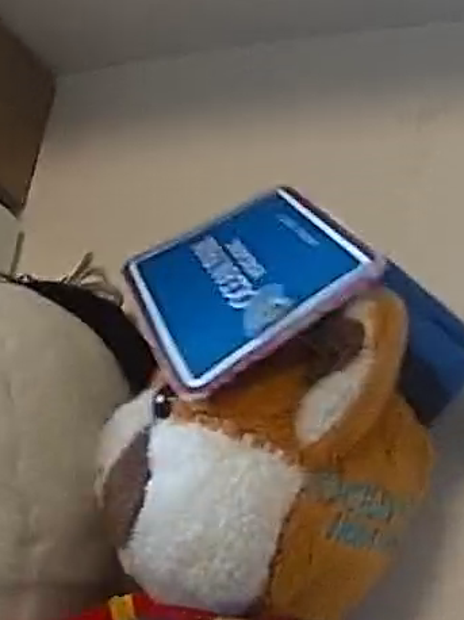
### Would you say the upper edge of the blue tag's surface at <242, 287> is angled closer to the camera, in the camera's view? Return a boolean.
False

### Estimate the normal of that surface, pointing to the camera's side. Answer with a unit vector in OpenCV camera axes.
x=-0.40, y=-0.72, z=-0.57

